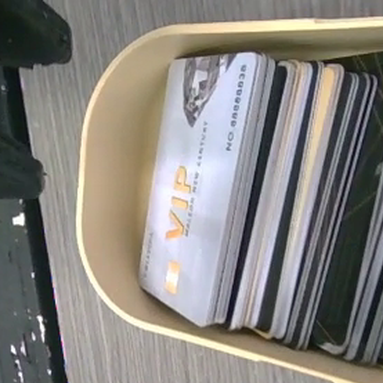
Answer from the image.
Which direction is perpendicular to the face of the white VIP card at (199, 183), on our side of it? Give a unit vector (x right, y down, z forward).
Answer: [-0.85, -0.09, -0.53]
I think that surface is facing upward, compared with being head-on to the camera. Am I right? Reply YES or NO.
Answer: YES
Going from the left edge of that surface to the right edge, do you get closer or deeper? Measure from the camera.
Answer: closer
